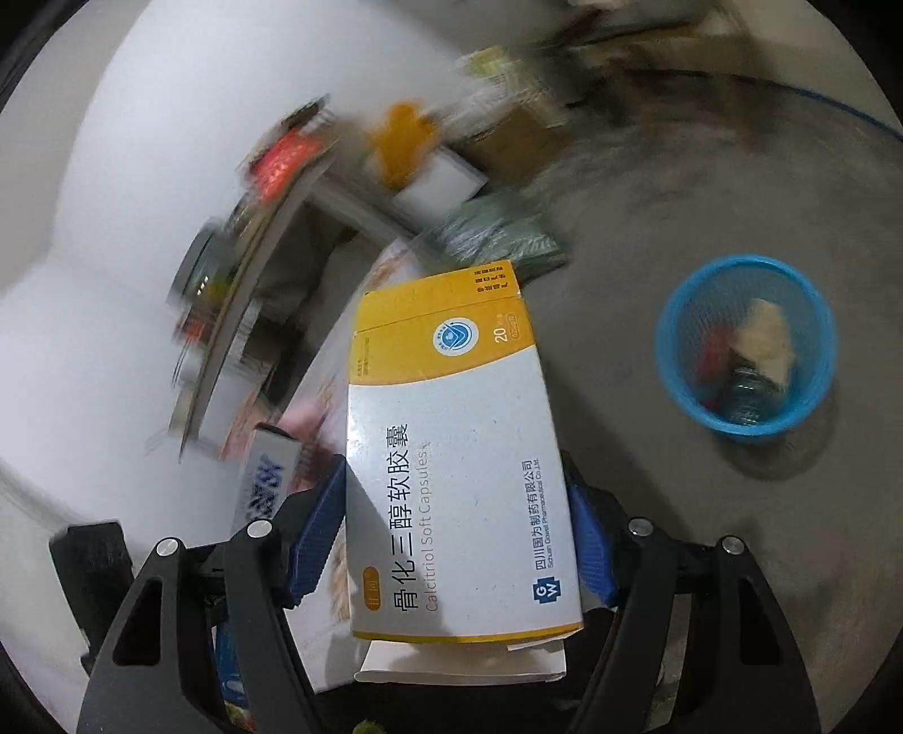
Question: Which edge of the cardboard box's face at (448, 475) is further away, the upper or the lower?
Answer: the upper edge

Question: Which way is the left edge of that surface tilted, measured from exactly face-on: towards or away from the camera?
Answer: away from the camera

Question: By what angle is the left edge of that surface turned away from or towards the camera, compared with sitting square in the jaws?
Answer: 13° away from the camera

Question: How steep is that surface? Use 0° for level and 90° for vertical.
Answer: 36°

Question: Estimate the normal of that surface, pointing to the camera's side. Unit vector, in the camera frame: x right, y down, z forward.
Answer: x=-0.21, y=-0.49, z=-0.85

